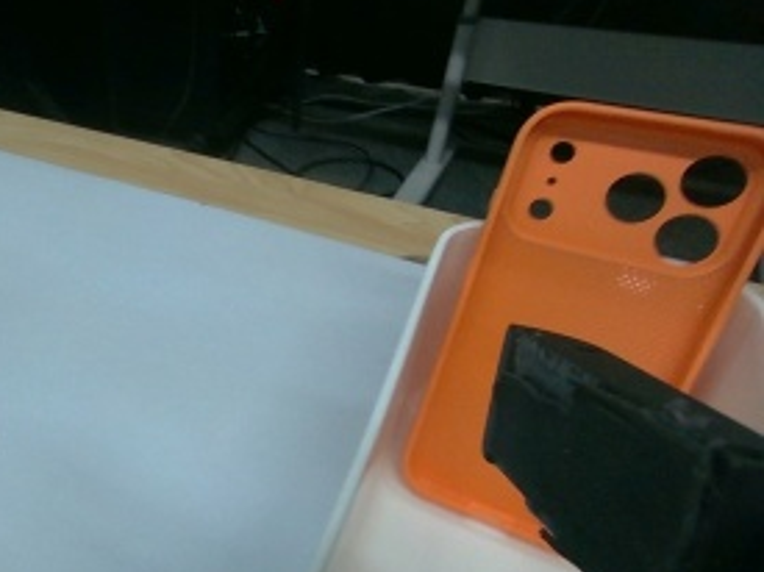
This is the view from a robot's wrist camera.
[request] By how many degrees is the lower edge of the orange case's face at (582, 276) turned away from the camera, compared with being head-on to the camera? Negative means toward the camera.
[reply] 4
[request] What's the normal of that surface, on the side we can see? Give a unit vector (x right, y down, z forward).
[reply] x=-0.09, y=0.07, z=-0.99
